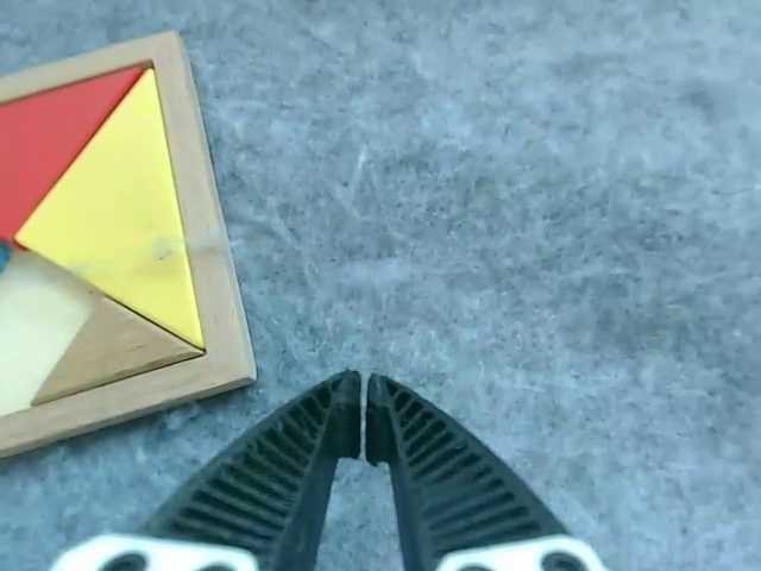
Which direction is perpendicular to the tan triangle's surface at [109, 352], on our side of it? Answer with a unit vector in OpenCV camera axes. [-0.07, -0.26, -0.96]
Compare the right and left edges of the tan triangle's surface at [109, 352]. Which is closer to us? Right.
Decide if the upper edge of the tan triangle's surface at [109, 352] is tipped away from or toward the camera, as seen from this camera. Away.
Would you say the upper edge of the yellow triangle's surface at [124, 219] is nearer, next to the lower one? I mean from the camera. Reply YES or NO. NO
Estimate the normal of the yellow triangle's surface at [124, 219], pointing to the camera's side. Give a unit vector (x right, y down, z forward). [-0.06, -0.29, -0.96]
